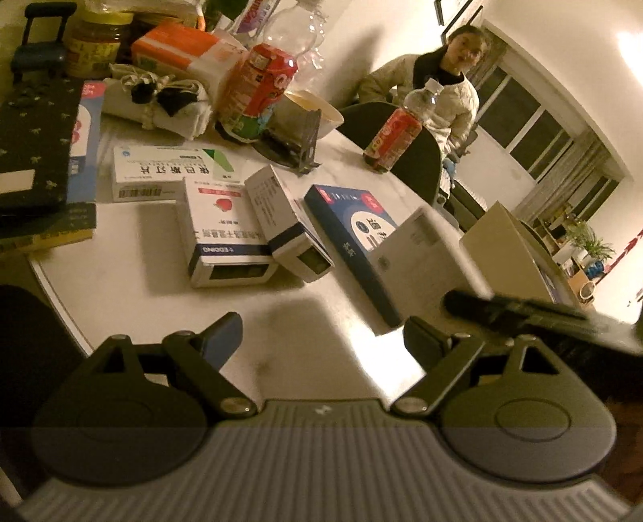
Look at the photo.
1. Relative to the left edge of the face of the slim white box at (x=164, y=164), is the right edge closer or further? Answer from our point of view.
further
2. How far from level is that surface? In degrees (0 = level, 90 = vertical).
0 degrees
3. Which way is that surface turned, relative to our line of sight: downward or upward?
upward
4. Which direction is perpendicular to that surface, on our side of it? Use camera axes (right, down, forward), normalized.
x=0.52, y=-0.60, z=-0.61
